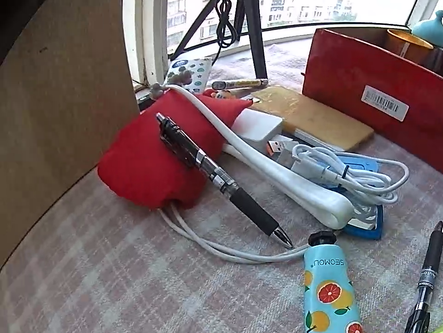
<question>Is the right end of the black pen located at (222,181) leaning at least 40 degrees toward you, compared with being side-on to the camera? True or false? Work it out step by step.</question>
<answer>Ends: right (294,246); left (153,116)
Axis, left to right (right, down, forward): (0.70, 0.63, -0.34)
Result: false</answer>
